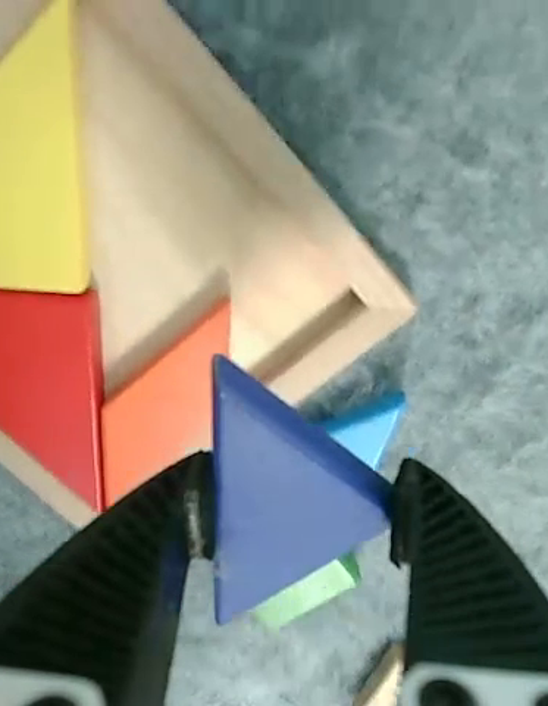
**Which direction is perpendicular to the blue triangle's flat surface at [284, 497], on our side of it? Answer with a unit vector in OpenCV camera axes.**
(-0.05, 0.46, -0.89)

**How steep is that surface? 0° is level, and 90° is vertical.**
5°

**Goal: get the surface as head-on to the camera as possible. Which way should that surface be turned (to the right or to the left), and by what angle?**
Turn it 3° to the right

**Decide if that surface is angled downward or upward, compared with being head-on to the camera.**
Downward

